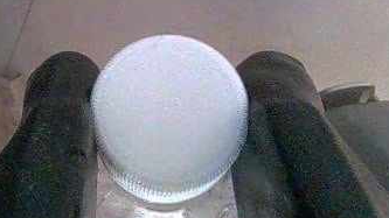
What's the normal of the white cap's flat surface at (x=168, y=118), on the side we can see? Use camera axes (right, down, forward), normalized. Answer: (0.08, -0.06, -0.99)
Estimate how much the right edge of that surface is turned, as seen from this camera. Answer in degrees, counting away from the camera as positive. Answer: 2
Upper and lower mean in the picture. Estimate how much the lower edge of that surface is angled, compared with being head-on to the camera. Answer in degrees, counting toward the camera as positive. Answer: 2
